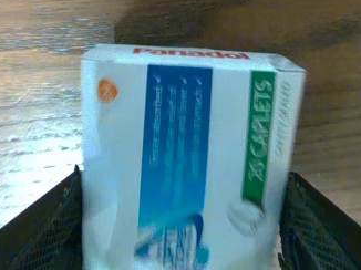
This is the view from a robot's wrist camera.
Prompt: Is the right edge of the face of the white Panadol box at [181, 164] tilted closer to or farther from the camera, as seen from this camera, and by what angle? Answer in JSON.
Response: {"direction": "farther", "degrees": 2}

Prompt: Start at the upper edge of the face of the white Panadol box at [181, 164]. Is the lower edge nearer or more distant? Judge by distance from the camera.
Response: more distant

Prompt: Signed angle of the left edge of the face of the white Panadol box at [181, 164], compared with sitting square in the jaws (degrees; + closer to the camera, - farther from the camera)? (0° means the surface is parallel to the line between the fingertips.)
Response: 3

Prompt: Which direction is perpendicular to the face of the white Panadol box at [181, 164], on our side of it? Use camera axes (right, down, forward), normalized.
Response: [0.03, 0.29, -0.96]

